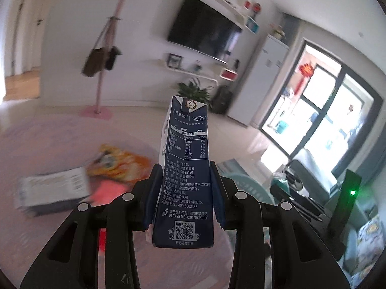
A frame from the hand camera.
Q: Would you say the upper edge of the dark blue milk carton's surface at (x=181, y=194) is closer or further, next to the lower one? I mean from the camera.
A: Further
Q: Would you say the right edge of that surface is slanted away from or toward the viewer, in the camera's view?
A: Away
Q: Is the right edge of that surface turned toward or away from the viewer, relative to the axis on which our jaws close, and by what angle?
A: 13° away
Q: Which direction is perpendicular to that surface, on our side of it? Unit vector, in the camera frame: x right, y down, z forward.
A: [0.28, -0.56, -0.78]
